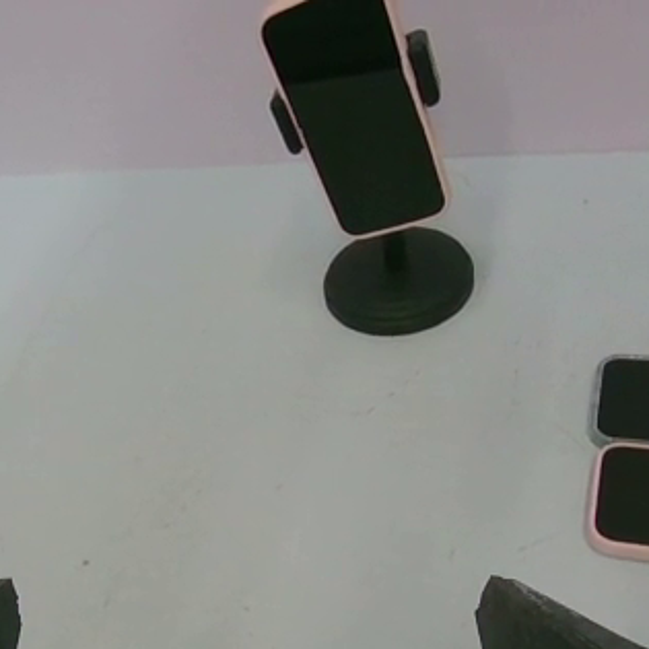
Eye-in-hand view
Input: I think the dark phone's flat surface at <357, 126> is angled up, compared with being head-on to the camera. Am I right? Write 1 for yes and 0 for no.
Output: 0
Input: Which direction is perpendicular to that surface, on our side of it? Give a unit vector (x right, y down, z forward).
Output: [-0.11, 0.63, -0.77]
